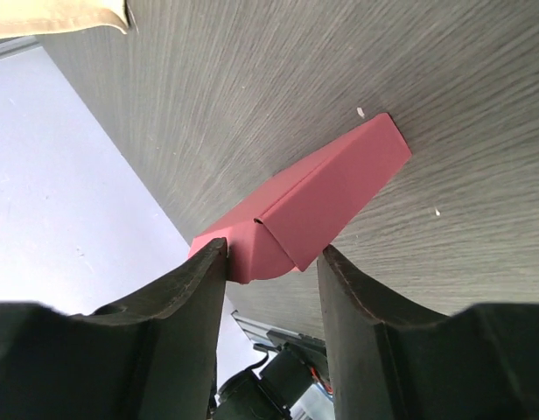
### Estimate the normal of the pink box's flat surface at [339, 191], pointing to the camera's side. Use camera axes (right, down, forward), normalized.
[0.40, -0.08, -0.91]

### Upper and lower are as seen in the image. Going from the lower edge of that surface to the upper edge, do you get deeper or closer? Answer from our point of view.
Deeper

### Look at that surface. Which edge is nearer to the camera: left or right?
Left

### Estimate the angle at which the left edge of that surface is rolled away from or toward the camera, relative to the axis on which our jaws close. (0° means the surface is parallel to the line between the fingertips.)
25 deg toward

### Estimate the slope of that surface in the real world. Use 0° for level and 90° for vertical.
87 deg

